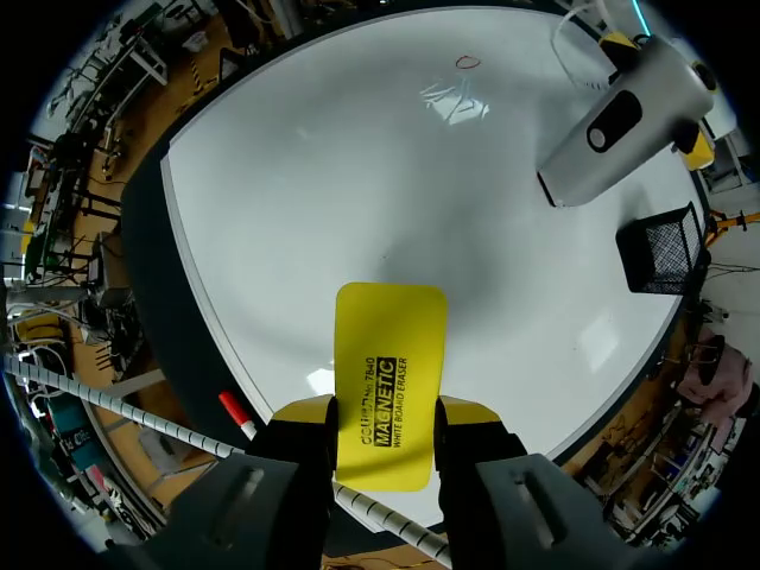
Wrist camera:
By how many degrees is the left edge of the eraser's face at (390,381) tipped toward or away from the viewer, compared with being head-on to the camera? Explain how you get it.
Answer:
Normal (right, down, forward): (-0.07, -0.06, -1.00)
Result: 2 degrees away
